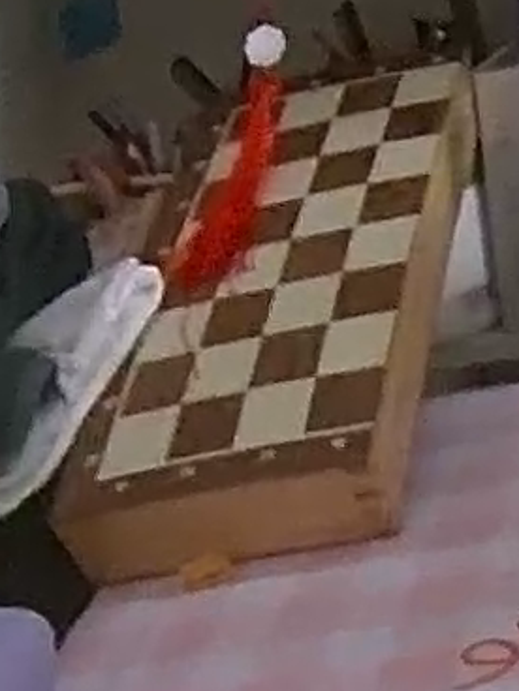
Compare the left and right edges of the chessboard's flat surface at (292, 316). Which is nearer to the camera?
the right edge
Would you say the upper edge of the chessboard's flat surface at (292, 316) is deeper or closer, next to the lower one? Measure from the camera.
deeper
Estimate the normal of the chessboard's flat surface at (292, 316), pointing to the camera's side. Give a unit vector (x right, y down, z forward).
(-0.34, -0.71, -0.62)
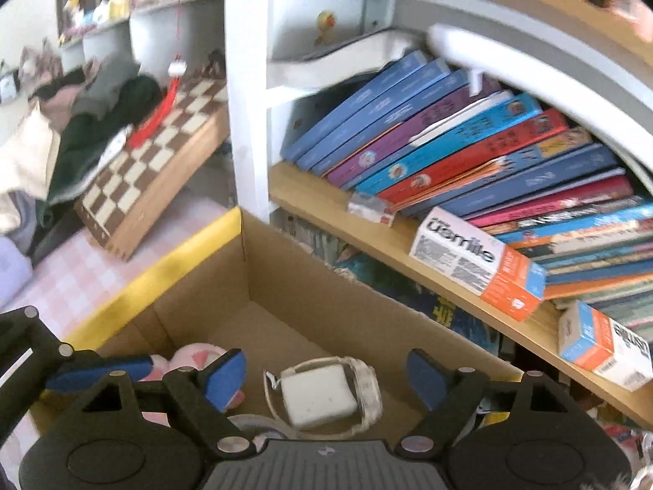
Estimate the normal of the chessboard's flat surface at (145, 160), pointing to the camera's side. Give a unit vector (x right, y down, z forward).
(-0.17, -0.42, -0.89)
